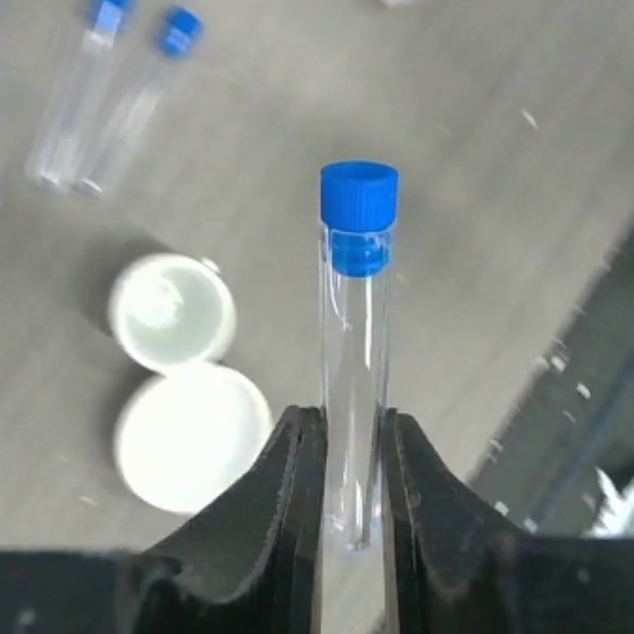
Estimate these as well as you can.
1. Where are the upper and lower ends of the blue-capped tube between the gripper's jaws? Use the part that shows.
(361, 161) and (350, 552)
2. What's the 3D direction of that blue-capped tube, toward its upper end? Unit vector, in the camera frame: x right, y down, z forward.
x=0.00, y=-0.86, z=-0.51
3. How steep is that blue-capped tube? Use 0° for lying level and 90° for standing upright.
18°
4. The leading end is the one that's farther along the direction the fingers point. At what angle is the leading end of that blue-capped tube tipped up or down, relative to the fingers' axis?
71° up
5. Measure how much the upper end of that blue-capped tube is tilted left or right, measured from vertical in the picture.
2° right
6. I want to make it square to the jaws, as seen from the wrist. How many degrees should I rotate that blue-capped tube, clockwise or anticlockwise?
Turn it 2° anticlockwise
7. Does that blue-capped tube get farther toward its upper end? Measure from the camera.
No
